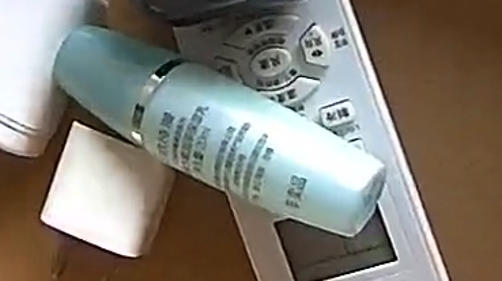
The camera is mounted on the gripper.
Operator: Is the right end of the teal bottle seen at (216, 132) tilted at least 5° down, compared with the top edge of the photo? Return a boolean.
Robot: true
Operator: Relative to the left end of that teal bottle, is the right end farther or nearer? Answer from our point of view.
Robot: nearer
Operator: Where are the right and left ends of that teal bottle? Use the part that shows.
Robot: (376, 210) and (60, 45)
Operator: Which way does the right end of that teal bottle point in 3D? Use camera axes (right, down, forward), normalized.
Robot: x=0.83, y=0.43, z=-0.35
